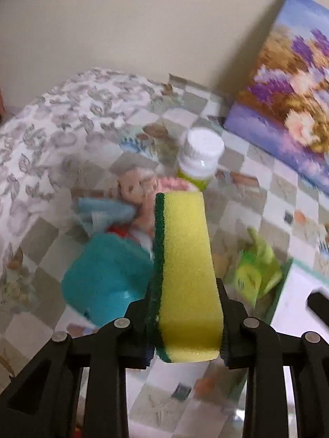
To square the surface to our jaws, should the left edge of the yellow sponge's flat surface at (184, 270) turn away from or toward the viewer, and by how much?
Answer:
0°
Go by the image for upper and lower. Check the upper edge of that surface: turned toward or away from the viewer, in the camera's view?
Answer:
away
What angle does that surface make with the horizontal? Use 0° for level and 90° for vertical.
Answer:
19°
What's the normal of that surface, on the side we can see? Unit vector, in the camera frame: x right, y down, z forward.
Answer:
[-0.05, -0.67, -0.74]
